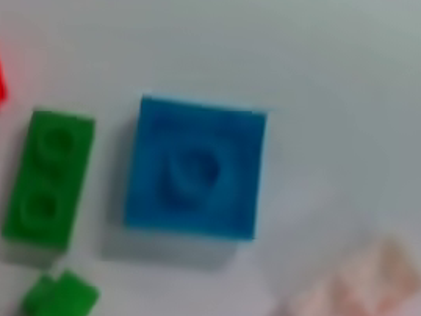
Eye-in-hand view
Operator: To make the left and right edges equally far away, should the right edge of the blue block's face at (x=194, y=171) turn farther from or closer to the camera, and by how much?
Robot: Turn it 3 degrees closer to the camera
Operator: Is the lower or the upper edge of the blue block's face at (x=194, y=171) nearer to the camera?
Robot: Lower
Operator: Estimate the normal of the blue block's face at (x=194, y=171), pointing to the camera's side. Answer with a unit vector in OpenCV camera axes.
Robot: (0.07, -0.17, -0.98)
